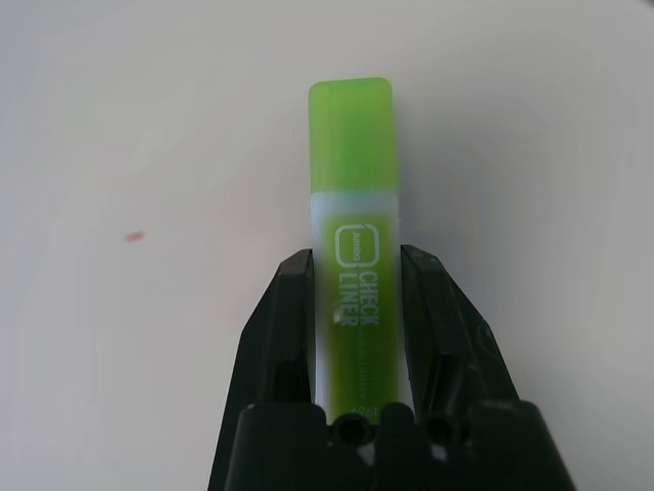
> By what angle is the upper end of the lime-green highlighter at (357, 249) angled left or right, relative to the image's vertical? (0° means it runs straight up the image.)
left by 2°
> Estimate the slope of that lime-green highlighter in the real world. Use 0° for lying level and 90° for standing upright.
0°
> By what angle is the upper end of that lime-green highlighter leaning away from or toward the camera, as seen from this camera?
away from the camera by 6°
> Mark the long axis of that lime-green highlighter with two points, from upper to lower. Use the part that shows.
(350, 79) and (364, 421)
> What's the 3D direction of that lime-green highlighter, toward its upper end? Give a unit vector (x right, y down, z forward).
[-0.04, -0.99, 0.09]
